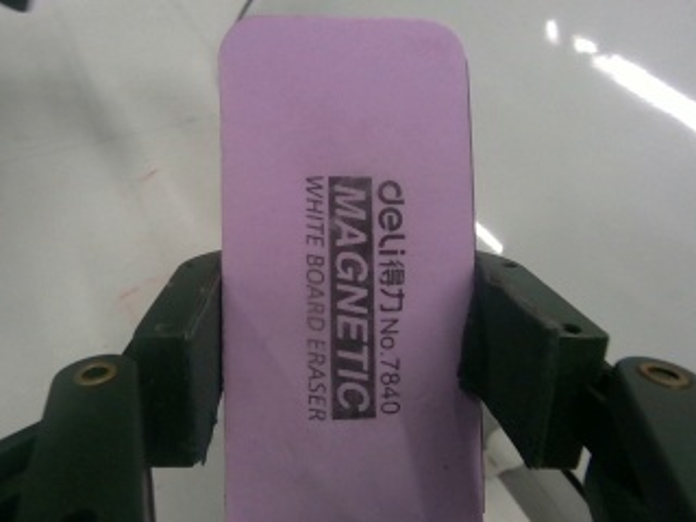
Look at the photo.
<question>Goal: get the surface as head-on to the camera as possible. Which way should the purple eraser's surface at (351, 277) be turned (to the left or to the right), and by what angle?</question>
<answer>turn it 8 degrees left</answer>
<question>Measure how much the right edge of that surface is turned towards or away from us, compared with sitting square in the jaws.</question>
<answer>2 degrees away</answer>
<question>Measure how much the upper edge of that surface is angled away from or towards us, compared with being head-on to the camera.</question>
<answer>0 degrees</answer>
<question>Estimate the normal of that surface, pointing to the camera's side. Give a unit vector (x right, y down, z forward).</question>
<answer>(0.13, -0.04, -0.99)</answer>
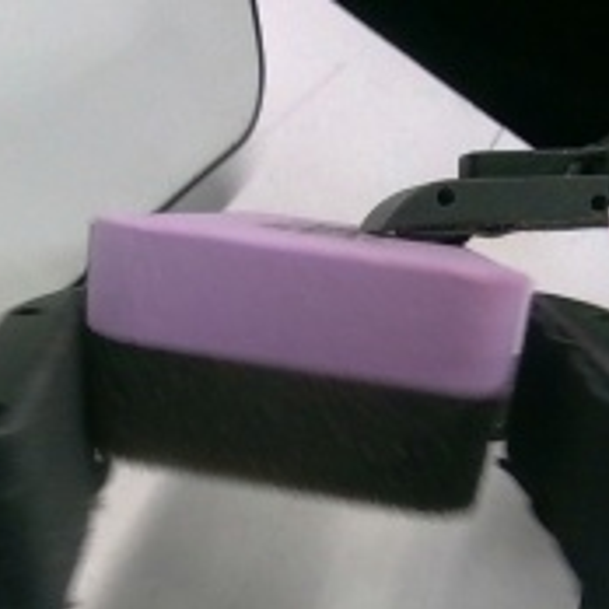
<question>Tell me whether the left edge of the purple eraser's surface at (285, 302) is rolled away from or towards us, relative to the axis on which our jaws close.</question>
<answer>away</answer>
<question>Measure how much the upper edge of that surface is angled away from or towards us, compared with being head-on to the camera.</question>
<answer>0 degrees</answer>
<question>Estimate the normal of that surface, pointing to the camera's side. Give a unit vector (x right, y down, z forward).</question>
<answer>(-0.16, 0.01, -0.99)</answer>
